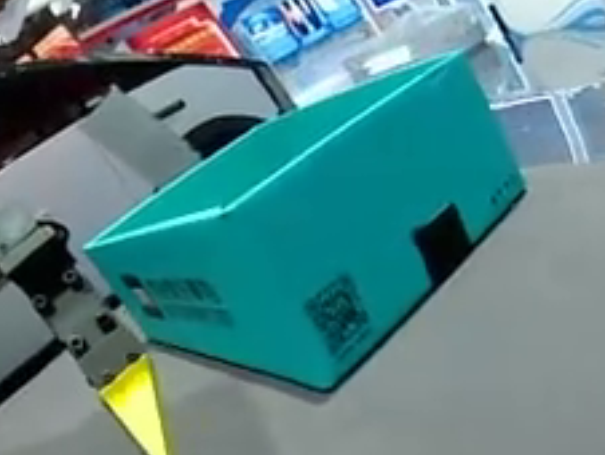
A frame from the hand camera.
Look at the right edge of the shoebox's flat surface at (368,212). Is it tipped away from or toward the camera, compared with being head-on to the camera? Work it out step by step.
Normal (right, down, forward): (0.58, -0.07, -0.81)
Result: away from the camera
